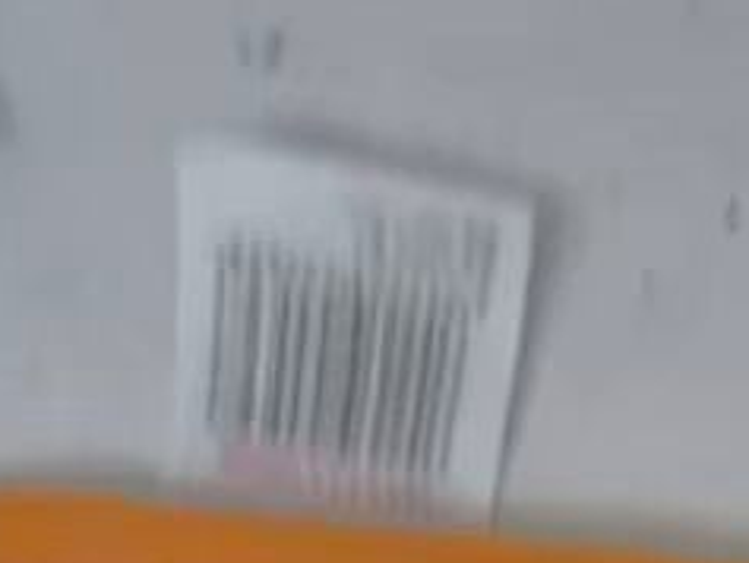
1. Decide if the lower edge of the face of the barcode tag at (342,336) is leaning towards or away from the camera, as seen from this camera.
towards
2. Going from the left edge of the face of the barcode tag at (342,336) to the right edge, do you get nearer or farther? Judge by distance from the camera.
nearer
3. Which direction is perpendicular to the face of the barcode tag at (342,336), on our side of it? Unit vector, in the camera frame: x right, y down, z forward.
[-0.39, -0.46, -0.80]
